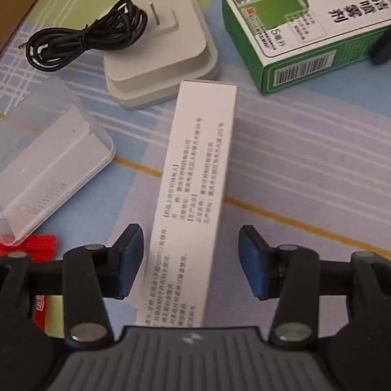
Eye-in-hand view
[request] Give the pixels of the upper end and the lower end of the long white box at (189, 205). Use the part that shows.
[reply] (210, 80) and (168, 330)
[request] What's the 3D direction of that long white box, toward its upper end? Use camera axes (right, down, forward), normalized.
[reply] [0.16, -0.97, 0.18]
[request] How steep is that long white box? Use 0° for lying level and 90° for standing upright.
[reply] 0°.
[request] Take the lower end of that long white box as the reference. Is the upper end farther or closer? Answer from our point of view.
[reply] Farther.
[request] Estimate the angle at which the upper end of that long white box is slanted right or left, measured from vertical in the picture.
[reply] Right by 9°.
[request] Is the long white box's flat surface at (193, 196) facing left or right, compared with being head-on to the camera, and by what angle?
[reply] Left by 6°.
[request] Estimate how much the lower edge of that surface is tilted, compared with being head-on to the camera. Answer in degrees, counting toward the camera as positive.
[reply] 11
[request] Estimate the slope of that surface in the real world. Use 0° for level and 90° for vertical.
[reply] 1°.
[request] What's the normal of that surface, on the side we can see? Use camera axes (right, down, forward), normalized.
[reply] [-0.09, -0.19, -0.98]
